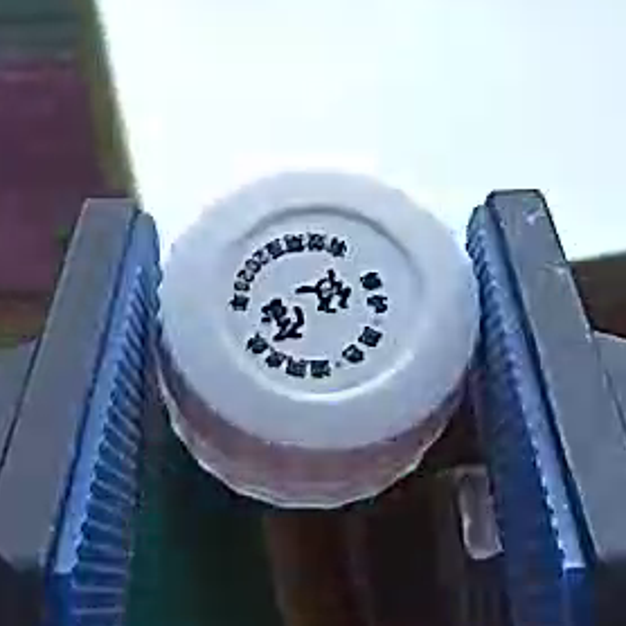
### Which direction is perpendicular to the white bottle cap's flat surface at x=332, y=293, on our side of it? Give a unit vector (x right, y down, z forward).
(-0.03, -0.22, -0.97)

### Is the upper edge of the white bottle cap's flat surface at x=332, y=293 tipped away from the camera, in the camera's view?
yes

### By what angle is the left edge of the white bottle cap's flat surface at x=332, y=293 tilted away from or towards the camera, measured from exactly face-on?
away from the camera by 1°

